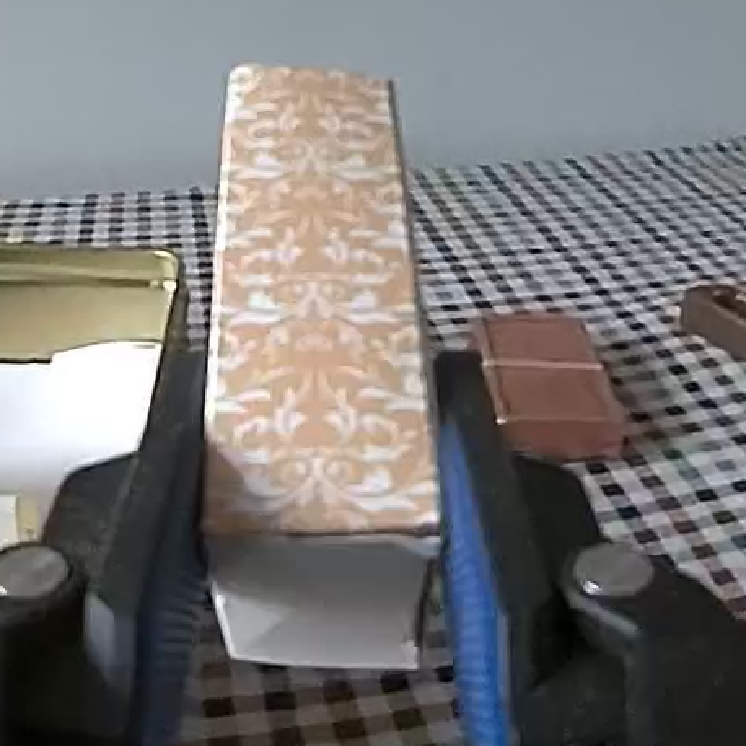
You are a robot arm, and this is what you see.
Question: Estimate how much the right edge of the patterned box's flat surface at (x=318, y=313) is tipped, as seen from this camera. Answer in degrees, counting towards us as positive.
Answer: -3

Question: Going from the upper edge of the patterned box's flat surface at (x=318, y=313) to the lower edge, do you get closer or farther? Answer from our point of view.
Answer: Closer

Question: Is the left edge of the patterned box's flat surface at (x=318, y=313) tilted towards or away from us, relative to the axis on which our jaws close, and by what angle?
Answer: 2 degrees towards

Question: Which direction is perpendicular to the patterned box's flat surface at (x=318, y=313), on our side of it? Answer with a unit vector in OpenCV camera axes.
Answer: (0.09, -0.58, -0.81)

